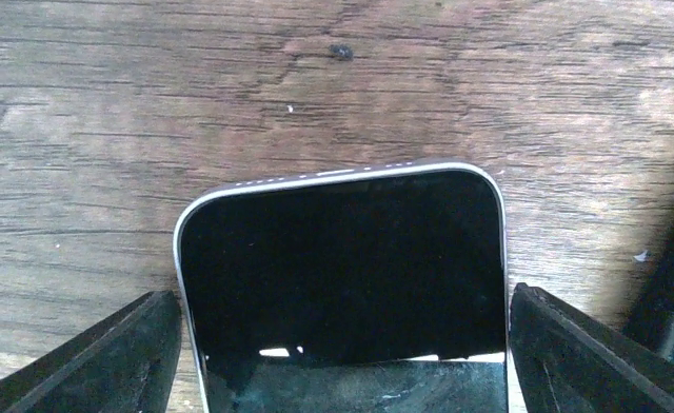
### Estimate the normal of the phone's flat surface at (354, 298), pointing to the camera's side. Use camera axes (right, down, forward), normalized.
(0.04, 0.28, -0.96)

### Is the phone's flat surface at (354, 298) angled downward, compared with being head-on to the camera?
yes

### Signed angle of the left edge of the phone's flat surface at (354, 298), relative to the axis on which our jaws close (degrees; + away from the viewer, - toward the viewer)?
-3

